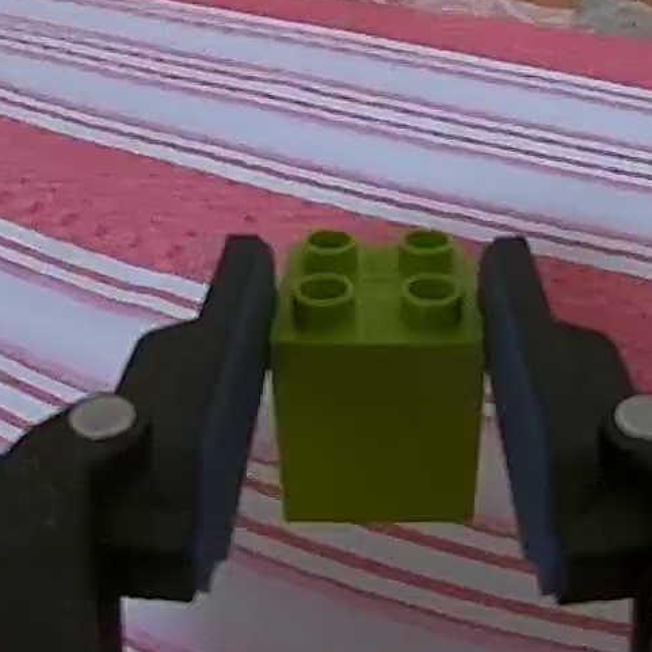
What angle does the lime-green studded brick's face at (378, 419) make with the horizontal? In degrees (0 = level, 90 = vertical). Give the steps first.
Normal (right, down, forward): x=-0.08, y=0.65, z=-0.75
Up: x=0.00, y=-0.68, z=-0.73
Result: 84 degrees

